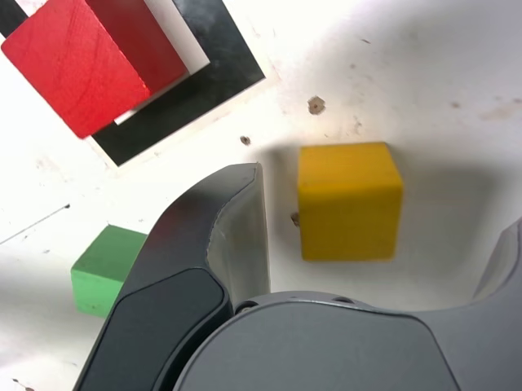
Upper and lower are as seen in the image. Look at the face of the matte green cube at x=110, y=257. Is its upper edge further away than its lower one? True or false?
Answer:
true
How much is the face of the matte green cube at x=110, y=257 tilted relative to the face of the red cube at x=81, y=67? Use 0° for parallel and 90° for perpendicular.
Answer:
90°
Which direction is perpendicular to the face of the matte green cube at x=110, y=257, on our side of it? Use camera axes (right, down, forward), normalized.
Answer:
x=0.26, y=-0.79, z=-0.55
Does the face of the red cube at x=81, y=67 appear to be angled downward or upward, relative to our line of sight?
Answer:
down
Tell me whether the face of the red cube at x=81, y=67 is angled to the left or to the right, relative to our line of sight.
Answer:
left
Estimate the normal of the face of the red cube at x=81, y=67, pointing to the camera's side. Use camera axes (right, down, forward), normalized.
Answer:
x=-0.11, y=0.54, z=-0.84
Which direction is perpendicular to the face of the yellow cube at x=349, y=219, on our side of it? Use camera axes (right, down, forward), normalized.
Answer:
x=-0.13, y=0.51, z=-0.85
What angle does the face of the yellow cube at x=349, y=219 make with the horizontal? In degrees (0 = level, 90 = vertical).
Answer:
2°
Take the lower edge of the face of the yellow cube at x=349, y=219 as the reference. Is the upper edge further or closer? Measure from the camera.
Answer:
closer
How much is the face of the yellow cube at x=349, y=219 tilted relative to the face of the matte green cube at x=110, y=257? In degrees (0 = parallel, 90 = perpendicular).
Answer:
88°
